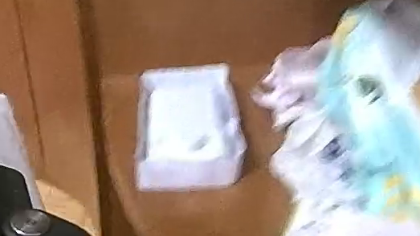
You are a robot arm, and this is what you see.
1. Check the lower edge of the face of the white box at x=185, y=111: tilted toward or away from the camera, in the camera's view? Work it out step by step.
Normal (right, down, forward): (0.02, -0.80, -0.60)
Result: toward
